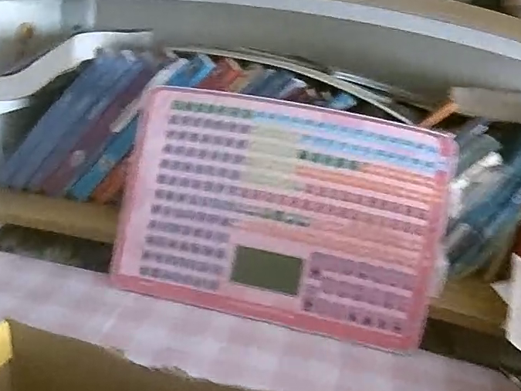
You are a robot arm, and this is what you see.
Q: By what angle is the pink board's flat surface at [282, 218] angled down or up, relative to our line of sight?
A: 6 degrees up
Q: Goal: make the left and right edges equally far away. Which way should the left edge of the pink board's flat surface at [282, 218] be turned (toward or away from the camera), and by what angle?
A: turn it 6 degrees toward the camera
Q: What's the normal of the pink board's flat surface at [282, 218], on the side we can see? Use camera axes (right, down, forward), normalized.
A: (-0.14, -0.14, -0.98)
